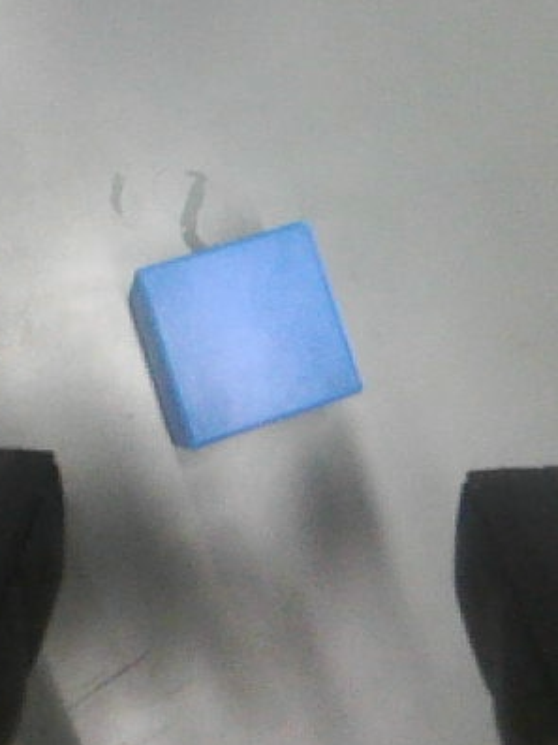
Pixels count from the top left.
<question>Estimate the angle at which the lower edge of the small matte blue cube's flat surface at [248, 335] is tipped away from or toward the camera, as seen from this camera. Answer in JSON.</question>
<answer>{"direction": "toward", "degrees": 7}</answer>
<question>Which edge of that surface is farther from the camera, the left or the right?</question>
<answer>right</answer>
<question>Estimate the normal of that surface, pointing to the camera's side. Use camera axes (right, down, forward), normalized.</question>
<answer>(0.19, -0.07, -0.98)</answer>
